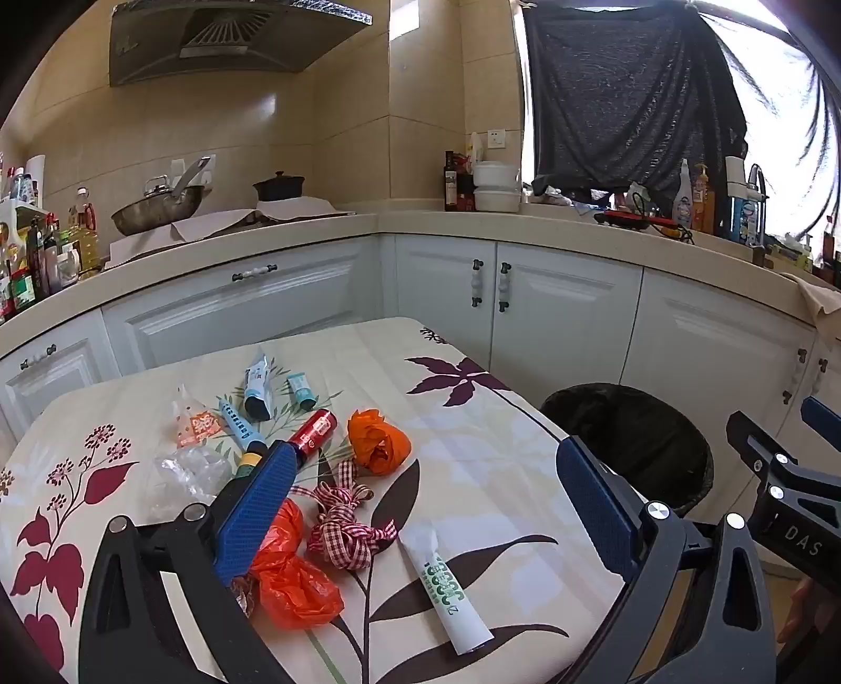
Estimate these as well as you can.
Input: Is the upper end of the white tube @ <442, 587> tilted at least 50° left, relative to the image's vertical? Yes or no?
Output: No.
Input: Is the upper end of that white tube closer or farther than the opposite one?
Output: Farther.
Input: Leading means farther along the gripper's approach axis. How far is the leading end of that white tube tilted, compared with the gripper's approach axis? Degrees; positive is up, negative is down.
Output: 6
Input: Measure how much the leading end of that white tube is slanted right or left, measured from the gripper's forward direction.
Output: 22° left.
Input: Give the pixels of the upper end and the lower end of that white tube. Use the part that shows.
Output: <409, 525> and <478, 647>
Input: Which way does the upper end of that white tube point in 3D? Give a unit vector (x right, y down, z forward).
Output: [-0.37, -0.31, 0.88]
